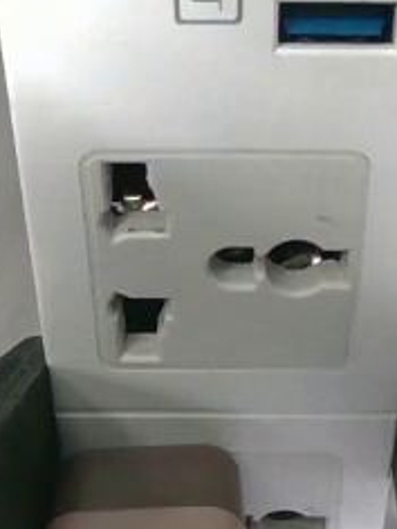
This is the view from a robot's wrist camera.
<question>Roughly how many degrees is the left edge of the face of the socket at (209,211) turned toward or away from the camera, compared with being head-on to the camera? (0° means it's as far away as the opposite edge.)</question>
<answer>0 deg</answer>
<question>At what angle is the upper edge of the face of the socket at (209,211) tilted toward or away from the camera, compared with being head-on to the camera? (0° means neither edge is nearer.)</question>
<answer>toward by 32 deg</answer>
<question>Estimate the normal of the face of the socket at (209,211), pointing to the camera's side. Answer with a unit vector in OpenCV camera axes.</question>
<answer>(-0.01, 0.58, -0.82)</answer>
